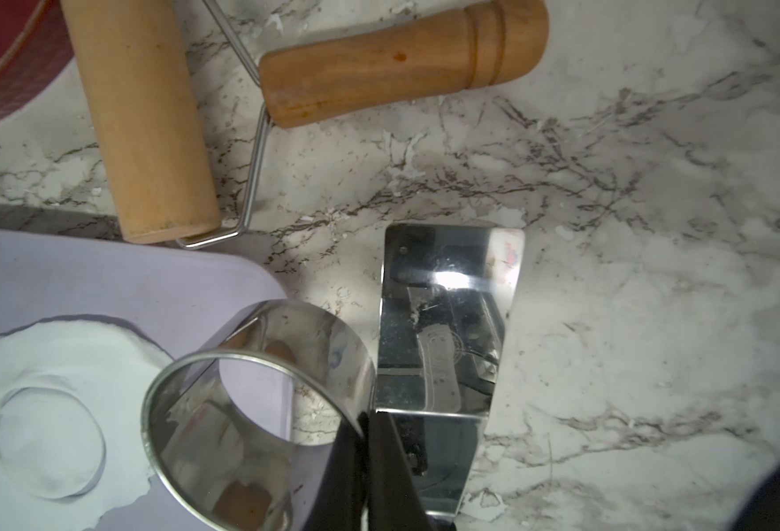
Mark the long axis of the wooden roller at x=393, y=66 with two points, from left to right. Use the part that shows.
x=263, y=96 and x=548, y=32
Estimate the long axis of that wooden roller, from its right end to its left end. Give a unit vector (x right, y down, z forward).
x=-0.99, y=0.15, z=-0.02
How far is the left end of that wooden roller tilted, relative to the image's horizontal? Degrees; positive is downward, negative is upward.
13
